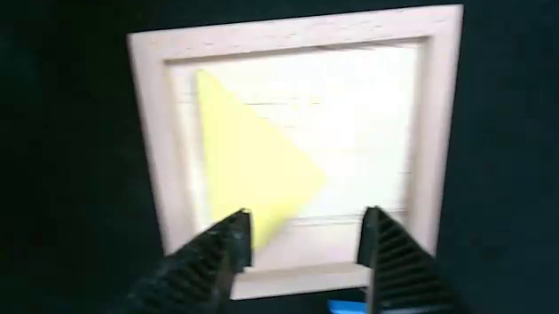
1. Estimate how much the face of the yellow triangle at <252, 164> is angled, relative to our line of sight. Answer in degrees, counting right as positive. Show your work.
Normal (right, down, forward): [0.14, 0.33, -0.93]
Result: 5
